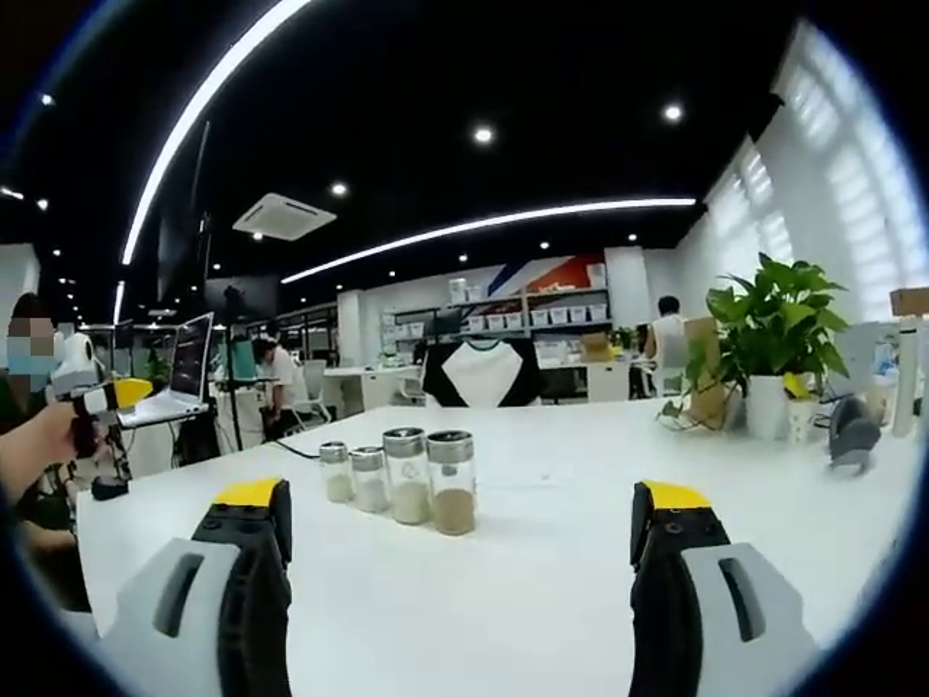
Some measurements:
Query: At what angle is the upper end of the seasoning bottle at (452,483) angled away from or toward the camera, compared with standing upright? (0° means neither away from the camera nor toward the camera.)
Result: 2 degrees toward the camera
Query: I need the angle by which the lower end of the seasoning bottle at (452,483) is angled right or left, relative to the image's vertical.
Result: 3 degrees right
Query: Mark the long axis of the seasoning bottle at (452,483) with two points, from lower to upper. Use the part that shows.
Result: (455,535) and (449,430)
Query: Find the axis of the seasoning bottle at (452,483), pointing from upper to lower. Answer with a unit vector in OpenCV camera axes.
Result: [0.04, 1.00, 0.03]
